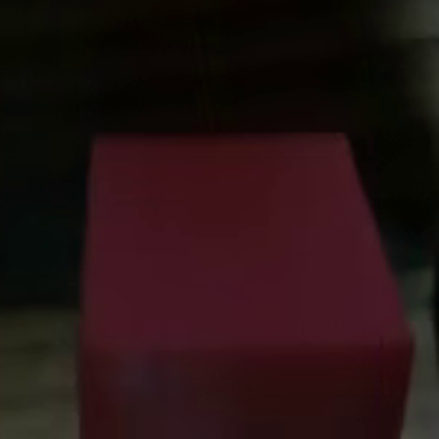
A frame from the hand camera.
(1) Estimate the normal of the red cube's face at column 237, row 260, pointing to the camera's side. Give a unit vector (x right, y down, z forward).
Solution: (0.01, -0.75, -0.66)
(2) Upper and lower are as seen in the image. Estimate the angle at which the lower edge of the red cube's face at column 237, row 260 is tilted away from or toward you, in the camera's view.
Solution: 46 degrees toward.
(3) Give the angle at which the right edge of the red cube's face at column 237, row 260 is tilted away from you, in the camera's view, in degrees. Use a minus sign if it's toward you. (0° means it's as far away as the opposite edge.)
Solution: 2
